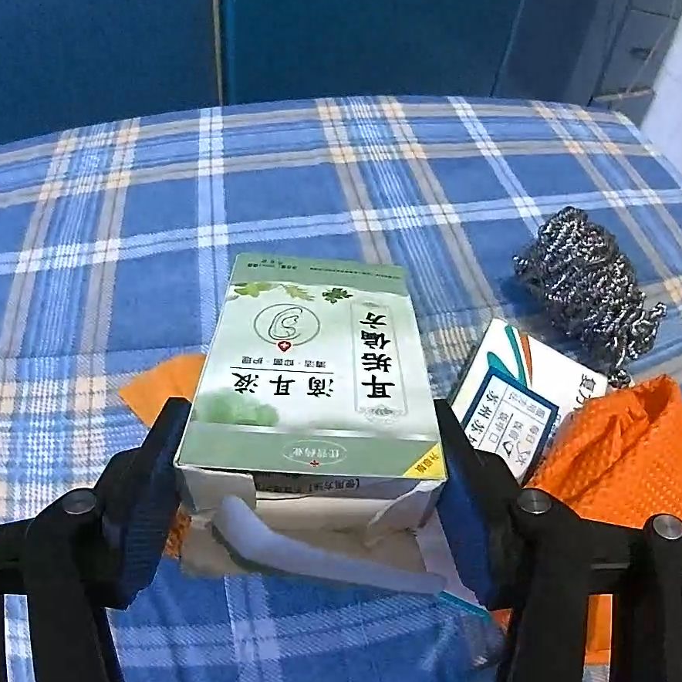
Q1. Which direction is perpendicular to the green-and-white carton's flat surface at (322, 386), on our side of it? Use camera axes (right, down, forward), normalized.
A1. (0.10, -0.73, -0.67)

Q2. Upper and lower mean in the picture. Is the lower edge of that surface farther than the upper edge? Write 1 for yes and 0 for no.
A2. 0

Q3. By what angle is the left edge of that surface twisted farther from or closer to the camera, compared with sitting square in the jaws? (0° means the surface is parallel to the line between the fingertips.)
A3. 3 degrees closer

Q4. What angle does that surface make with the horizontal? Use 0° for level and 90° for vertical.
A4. 16 degrees

